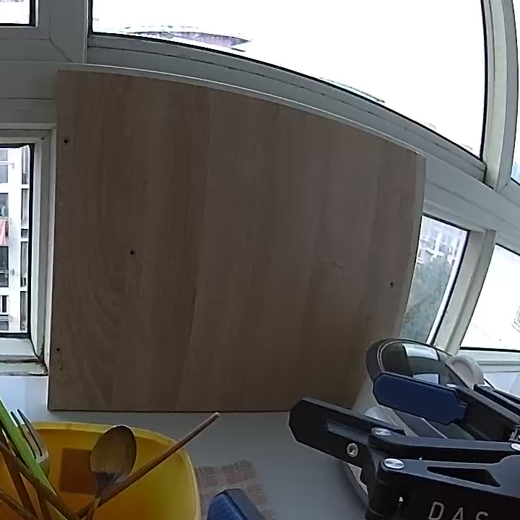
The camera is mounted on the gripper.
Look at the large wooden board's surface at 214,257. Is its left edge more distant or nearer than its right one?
Nearer.
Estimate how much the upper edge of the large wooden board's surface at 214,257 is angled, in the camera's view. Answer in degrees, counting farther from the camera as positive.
-12
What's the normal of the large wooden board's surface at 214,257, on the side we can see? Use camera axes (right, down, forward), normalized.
(0.46, 0.20, -0.87)
